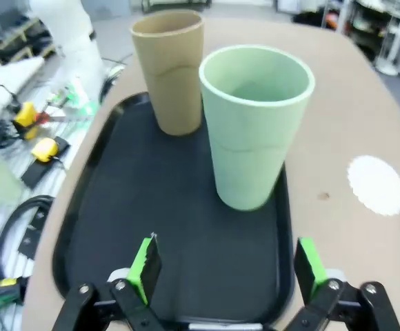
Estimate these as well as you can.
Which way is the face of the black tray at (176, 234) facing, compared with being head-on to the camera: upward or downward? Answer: Up.
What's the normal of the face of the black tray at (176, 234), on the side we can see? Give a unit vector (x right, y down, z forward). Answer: [-0.07, -0.61, -0.79]
